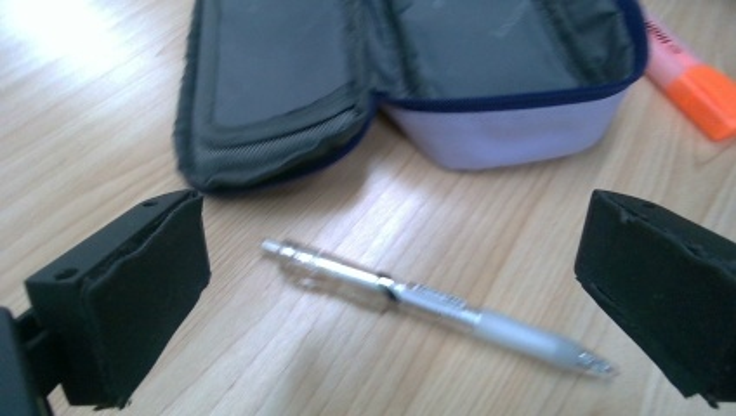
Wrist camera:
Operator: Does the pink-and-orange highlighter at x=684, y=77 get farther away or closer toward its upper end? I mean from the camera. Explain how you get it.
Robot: Ends: upper x=642, y=17; lower x=727, y=139
Axis, lower to upper (right, down, forward): [-0.19, -0.90, 0.40]
Result: farther away
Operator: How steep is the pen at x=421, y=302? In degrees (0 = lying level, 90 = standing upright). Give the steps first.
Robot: Ends: right x=616, y=369; left x=261, y=246
Axis, left to right (right, down, forward): [0.94, 0.30, -0.14]
Up: [0.00, -0.47, -0.88]
Result: 1 degree
